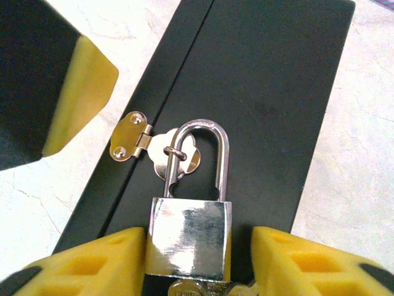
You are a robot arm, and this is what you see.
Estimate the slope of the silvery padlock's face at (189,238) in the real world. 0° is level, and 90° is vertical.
5 degrees
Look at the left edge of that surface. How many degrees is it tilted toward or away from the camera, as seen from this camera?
away by 4 degrees
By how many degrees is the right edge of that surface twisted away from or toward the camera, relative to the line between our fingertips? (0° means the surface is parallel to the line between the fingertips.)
toward by 2 degrees
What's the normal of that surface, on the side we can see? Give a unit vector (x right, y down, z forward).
(-0.04, -0.31, -0.95)
